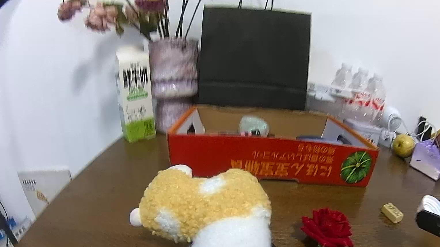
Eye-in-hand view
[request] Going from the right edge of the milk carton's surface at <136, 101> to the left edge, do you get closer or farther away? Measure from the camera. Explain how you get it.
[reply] Normal (right, down, forward): [0.57, 0.20, -0.79]
Result: closer
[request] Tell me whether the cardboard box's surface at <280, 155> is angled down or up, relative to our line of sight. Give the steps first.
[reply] Normal (right, down, forward): [-0.06, 0.29, -0.96]
Result: down
